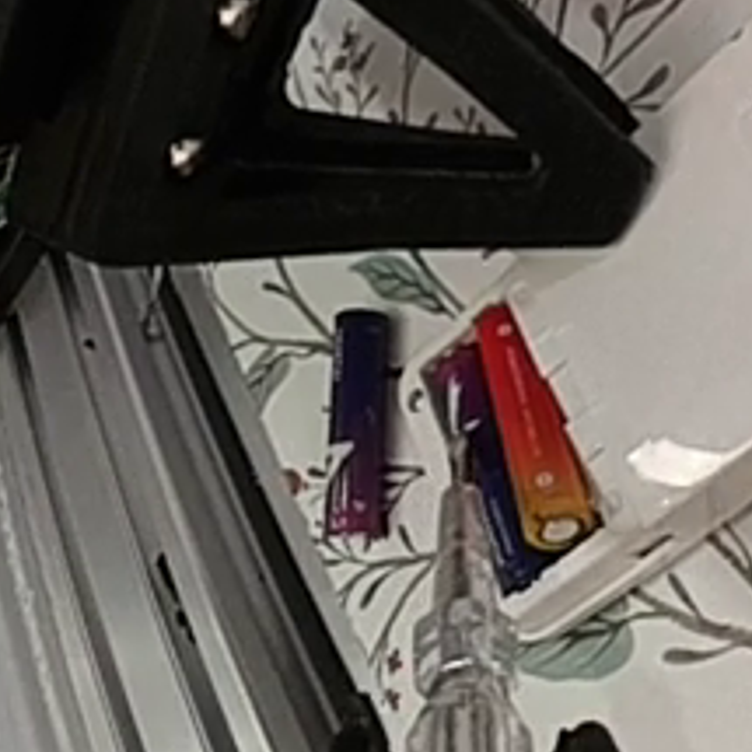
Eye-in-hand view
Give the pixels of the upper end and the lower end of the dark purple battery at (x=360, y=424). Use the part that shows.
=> (x=363, y=312) and (x=357, y=537)
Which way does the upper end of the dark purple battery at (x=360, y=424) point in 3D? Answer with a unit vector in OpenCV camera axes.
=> (0.03, -0.97, 0.24)
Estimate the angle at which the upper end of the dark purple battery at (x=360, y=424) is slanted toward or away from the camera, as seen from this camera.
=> Away from the camera by 12°
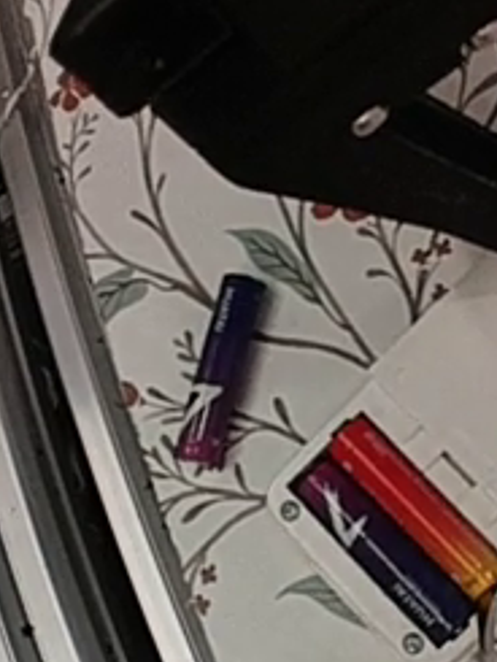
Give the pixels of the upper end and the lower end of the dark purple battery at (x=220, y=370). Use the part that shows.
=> (x=248, y=276) and (x=195, y=464)
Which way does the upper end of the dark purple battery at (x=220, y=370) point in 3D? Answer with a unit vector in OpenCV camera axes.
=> (0.26, -0.94, 0.23)
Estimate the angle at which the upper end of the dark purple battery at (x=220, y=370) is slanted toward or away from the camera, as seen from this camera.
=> Away from the camera by 11°
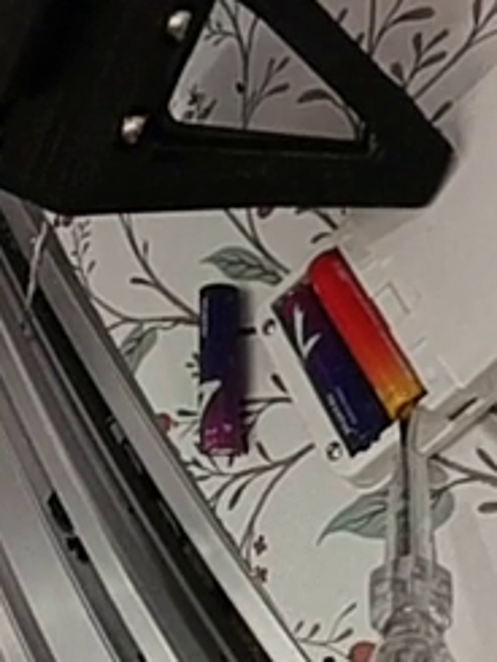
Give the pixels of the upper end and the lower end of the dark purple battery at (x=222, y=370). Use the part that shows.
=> (x=220, y=284) and (x=225, y=455)
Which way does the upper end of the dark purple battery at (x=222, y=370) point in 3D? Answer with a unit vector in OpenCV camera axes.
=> (-0.03, -0.93, 0.37)
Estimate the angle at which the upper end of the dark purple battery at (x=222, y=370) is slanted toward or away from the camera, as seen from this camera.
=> Away from the camera by 20°
